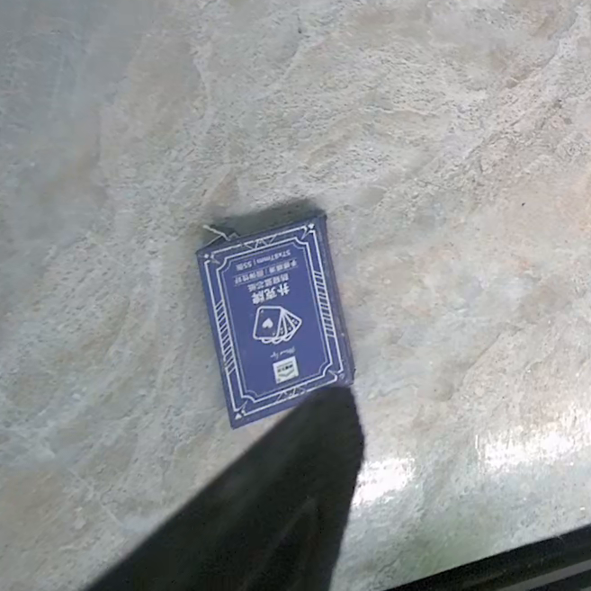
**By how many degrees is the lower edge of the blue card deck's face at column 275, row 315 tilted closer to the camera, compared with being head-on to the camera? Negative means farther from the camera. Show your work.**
Normal (right, down, forward): x=-0.12, y=0.17, z=-0.98
Result: -11

